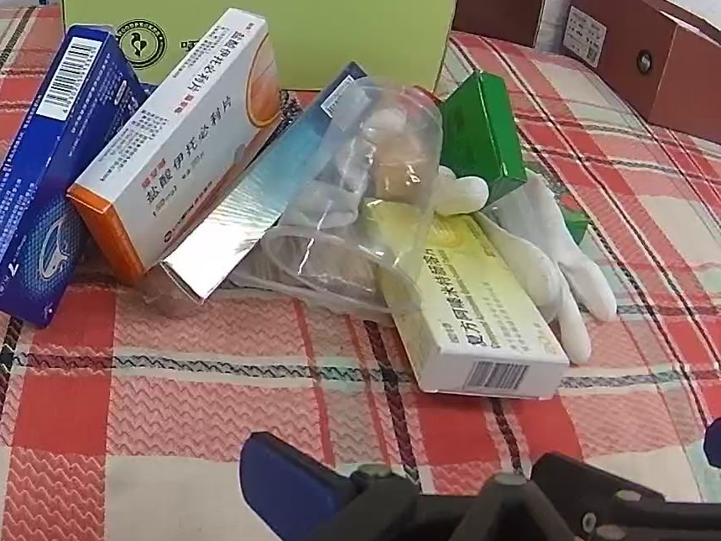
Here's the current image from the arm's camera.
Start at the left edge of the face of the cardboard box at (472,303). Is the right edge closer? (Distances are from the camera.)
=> no
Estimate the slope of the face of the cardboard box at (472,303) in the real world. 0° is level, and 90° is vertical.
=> 10 degrees
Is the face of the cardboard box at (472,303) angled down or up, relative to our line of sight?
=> up
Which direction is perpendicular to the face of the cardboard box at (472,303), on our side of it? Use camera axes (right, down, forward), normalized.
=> x=0.27, y=-0.84, z=-0.47
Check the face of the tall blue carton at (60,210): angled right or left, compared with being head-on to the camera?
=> right
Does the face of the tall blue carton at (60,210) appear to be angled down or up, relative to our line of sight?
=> down
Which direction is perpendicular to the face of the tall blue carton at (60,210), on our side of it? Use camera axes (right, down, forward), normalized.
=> x=0.94, y=0.35, z=-0.03
